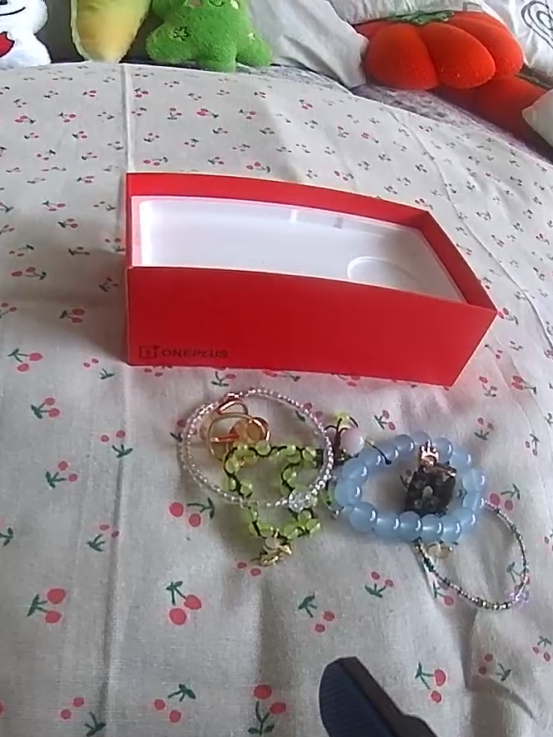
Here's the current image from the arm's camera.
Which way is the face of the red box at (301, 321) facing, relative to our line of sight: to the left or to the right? Right
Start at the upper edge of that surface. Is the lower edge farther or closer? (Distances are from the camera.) Farther
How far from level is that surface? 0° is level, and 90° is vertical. 87°
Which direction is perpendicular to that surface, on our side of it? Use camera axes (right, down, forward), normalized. [0.16, 0.72, -0.67]
